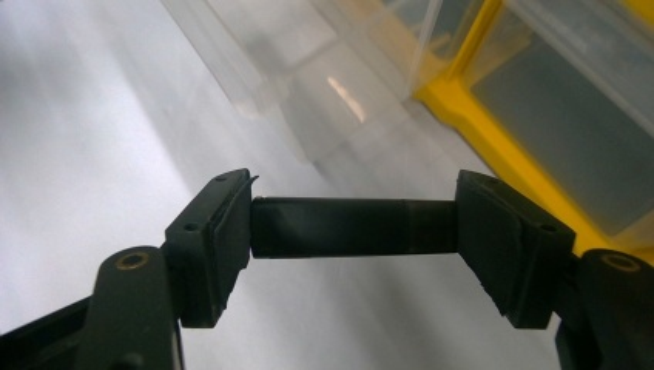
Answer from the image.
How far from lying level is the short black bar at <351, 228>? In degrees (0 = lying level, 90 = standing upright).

4 deg

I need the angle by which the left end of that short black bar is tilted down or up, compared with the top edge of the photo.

up by 1 deg

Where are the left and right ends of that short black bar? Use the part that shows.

<251, 226> and <456, 230>

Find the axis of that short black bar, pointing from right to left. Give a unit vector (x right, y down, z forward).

[-1.00, -0.02, -0.03]

